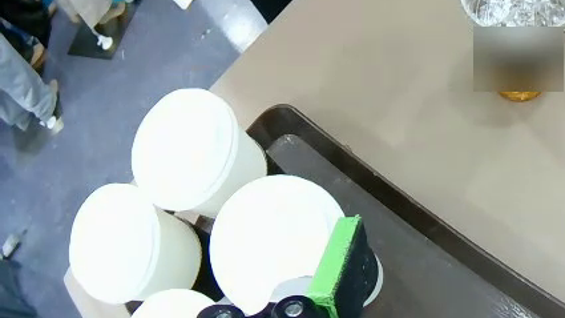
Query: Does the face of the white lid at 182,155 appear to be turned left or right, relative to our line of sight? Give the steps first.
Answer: Normal (right, down, forward): [-0.41, -0.19, -0.89]
Result: Left.
